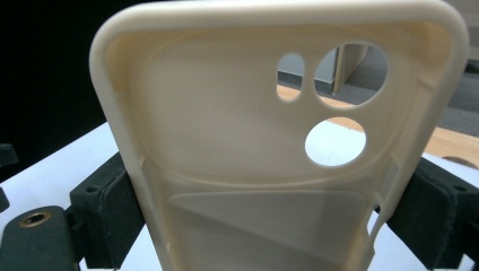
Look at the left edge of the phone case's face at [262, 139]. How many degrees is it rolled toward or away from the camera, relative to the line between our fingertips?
1 degree away
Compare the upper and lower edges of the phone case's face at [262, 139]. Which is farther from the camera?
Lower
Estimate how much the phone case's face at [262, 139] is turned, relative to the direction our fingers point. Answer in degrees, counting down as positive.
10
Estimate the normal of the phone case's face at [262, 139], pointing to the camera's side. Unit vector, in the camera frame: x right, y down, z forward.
x=-0.01, y=0.47, z=-0.88
